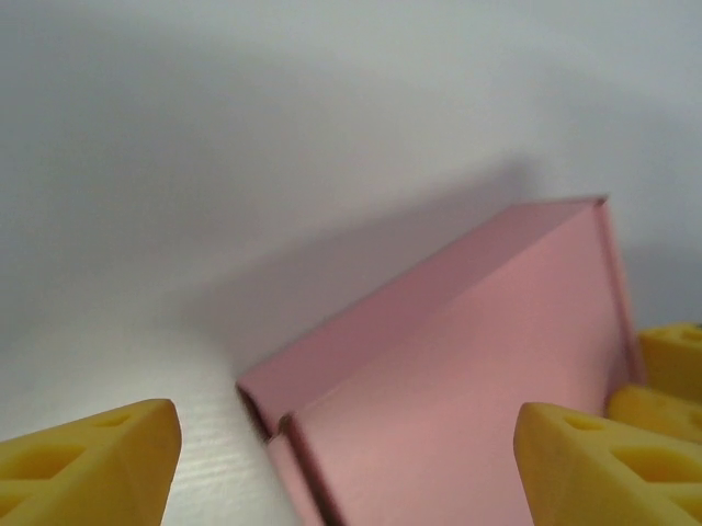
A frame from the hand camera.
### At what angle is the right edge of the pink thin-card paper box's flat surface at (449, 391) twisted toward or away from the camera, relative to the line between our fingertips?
30 degrees away.

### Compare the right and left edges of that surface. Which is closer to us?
Left.

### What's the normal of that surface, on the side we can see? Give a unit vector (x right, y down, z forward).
x=0.49, y=0.05, z=-0.87

